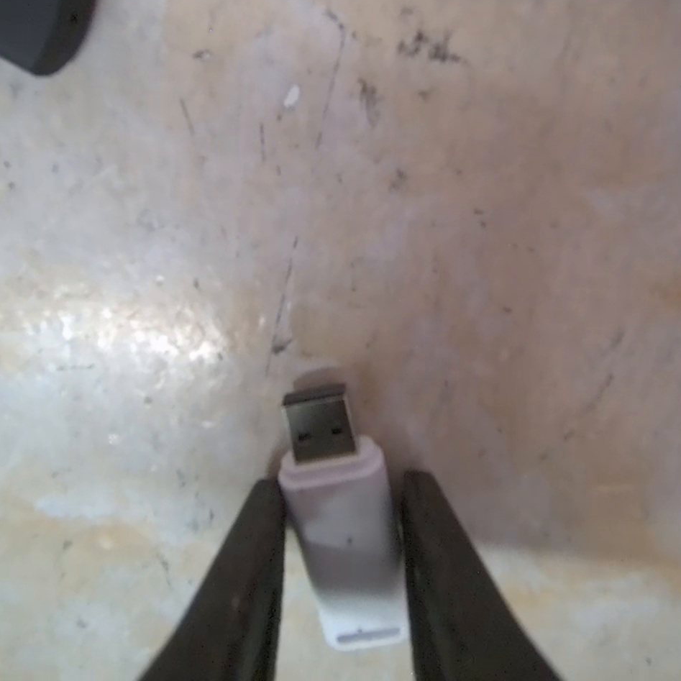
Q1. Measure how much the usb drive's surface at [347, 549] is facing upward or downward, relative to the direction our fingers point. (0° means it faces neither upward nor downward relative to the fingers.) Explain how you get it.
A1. Normal (right, down, forward): (0.02, 0.44, -0.90)
Fingers: (0.00, -0.60, 0.80)
Result: 11° up.

